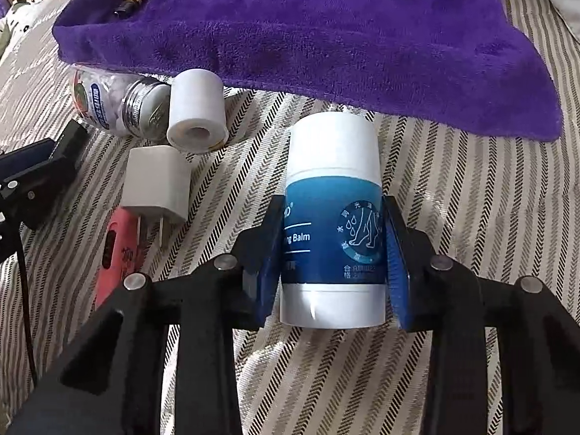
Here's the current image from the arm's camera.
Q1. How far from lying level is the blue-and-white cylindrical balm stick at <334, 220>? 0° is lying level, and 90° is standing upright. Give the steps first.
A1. Ends: upper <335, 112>; lower <332, 328>
Axis, lower to upper (right, down, forward): [0.07, -0.98, 0.20]
Up: [-0.17, -0.25, -0.95]
Result: 2 degrees.

